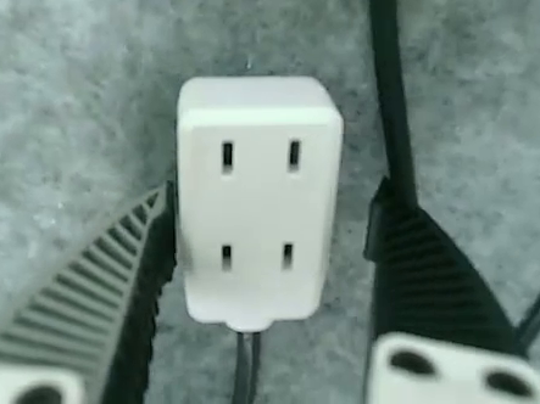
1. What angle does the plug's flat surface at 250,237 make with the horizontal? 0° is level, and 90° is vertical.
7 deg
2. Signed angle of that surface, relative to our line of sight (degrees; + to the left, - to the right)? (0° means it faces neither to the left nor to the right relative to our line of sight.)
-3
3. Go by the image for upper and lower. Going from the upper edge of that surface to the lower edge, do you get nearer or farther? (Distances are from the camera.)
Farther
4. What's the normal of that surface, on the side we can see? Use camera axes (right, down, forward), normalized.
(0.07, 0.55, -0.83)
